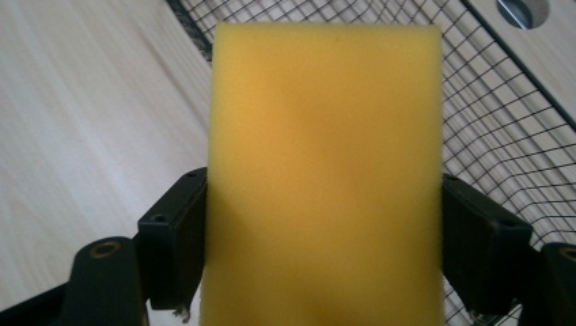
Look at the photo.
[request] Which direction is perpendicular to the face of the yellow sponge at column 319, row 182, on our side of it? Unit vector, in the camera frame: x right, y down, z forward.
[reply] (0.01, -0.04, -1.00)
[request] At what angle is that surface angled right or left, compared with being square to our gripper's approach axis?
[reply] 0°
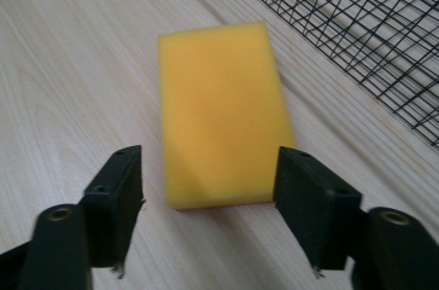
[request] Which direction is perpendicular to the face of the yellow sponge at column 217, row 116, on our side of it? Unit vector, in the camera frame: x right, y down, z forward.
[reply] (0.03, -0.32, -0.95)
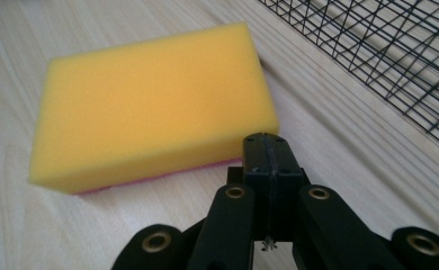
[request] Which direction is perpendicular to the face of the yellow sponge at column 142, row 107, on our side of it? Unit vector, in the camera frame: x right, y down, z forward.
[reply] (-0.14, -0.43, -0.89)
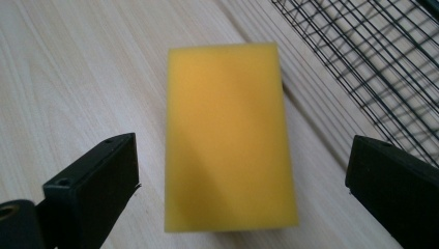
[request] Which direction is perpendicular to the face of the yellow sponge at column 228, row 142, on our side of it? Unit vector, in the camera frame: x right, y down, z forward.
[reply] (-0.04, -0.23, -0.97)
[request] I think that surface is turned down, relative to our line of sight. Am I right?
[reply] no
